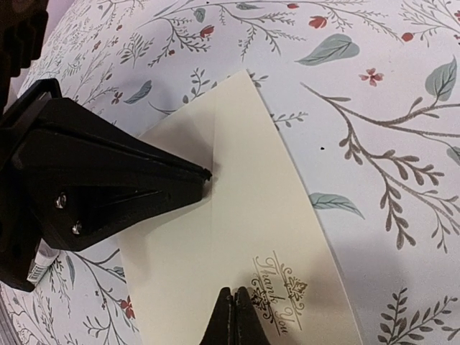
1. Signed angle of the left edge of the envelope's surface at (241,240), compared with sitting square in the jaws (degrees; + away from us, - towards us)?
23
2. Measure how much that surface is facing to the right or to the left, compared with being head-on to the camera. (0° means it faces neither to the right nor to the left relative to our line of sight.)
22 degrees left
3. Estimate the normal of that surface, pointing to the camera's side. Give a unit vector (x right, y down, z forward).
(-0.41, -0.27, -0.87)
